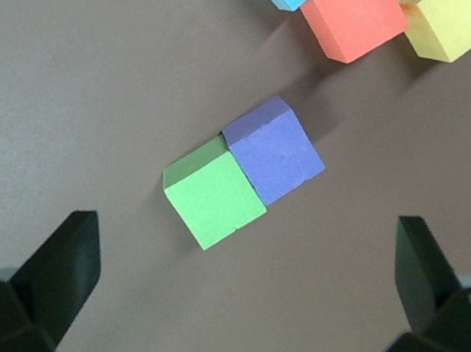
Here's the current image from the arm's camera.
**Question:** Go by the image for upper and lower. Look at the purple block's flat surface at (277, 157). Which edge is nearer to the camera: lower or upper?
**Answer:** upper

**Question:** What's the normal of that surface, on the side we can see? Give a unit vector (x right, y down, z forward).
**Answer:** [0.10, 0.31, -0.95]

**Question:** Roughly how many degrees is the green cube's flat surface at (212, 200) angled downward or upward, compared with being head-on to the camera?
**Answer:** 21 degrees down

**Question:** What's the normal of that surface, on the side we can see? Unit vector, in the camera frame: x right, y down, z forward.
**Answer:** [0.09, 0.31, -0.94]

